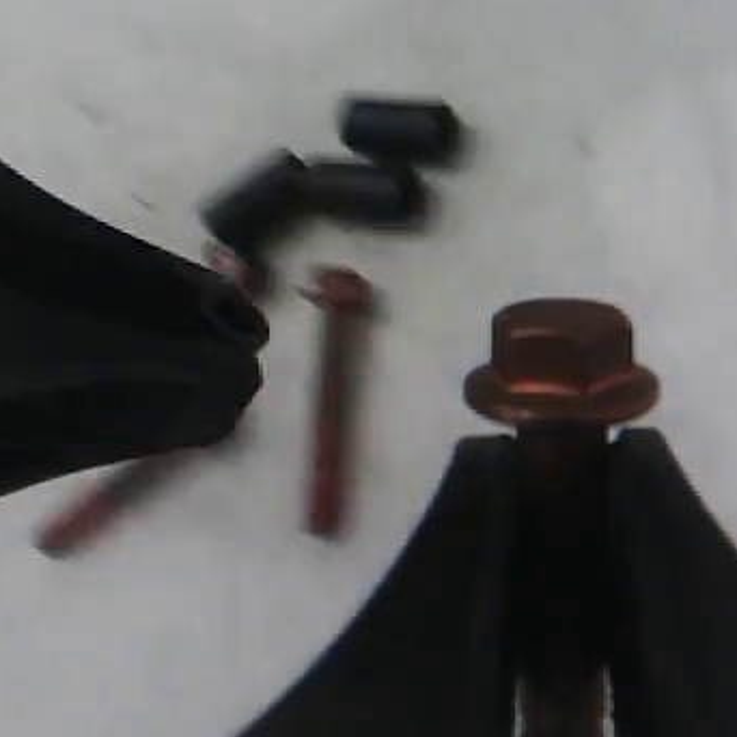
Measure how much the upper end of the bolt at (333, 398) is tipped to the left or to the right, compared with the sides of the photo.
right by 5 deg

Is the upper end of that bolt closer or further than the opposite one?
further

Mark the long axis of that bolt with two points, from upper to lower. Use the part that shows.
(344, 268) and (321, 535)

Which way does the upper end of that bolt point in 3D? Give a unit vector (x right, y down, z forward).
[0.06, -0.98, 0.18]

